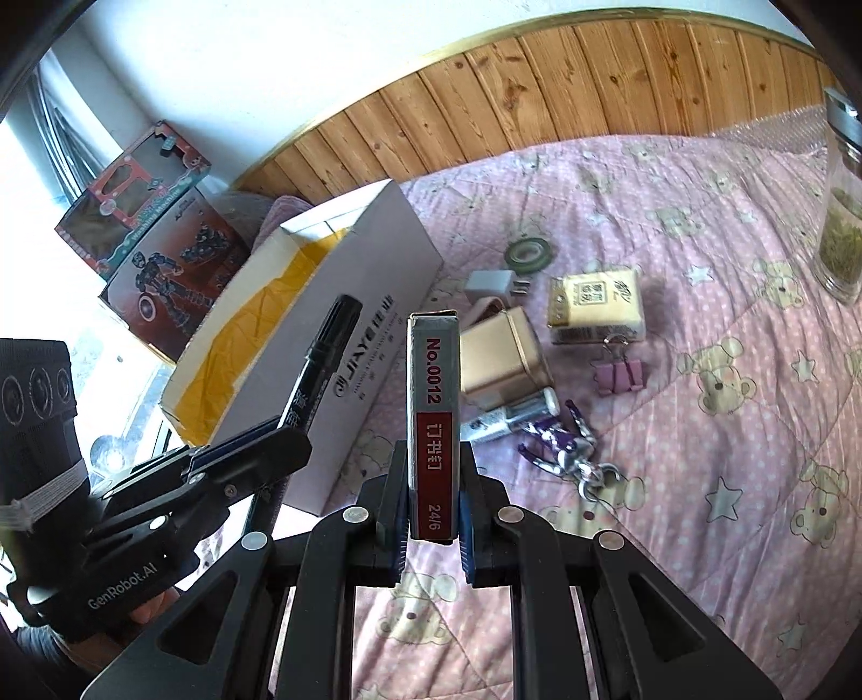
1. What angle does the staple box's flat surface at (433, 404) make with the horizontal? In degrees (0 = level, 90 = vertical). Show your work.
Normal (right, down, forward): x=-0.02, y=-0.06, z=-1.00
Up: x=-0.45, y=-0.57, z=-0.68
Result: 44 deg
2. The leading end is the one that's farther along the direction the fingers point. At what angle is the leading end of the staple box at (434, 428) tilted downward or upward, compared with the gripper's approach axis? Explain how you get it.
Ends: upper (437, 310); lower (430, 544)
Axis, lower to upper (right, down, forward): x=0.03, y=-1.00, z=0.07
Fingers: x=0.00, y=-0.21, z=0.98
Result: 74 deg upward
